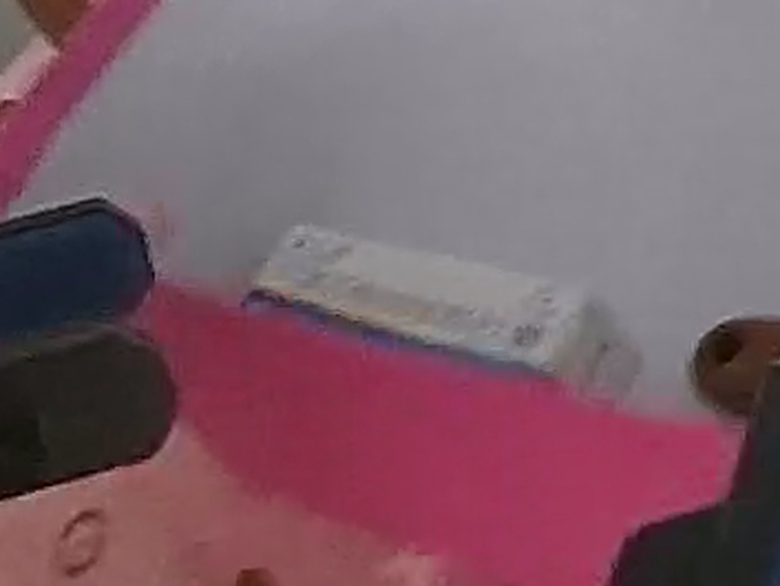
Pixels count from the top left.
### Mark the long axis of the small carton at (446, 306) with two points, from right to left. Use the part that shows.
(638, 354) and (257, 253)

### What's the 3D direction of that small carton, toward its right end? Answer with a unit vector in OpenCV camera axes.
(0.68, 0.17, -0.72)

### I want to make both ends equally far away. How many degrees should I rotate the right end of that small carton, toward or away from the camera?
turn it 44° away from the camera

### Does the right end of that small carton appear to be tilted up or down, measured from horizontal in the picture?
down

